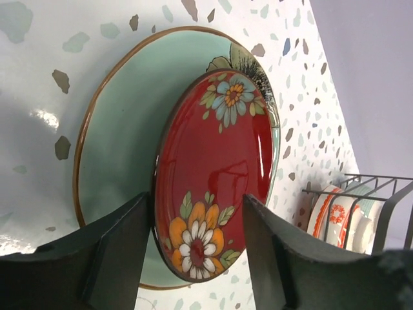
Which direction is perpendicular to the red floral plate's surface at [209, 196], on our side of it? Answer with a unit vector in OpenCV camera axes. (0.73, 0.00, -0.68)
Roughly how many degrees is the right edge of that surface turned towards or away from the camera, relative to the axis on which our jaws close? Away by 47 degrees
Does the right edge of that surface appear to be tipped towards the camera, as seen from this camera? No
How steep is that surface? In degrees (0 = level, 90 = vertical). 10 degrees
